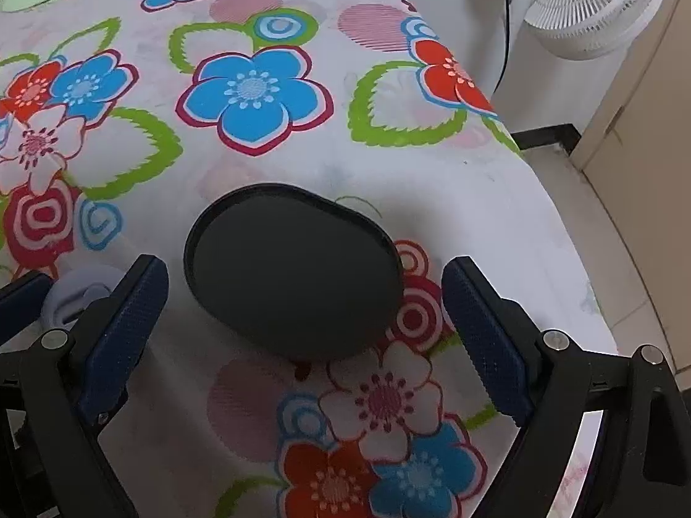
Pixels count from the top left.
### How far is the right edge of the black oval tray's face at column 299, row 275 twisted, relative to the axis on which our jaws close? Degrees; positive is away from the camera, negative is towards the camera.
-5

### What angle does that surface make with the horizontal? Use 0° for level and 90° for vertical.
4°

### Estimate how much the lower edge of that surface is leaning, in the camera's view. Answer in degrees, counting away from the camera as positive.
-21

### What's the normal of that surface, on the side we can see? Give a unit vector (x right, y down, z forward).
x=0.01, y=-0.40, z=-0.92

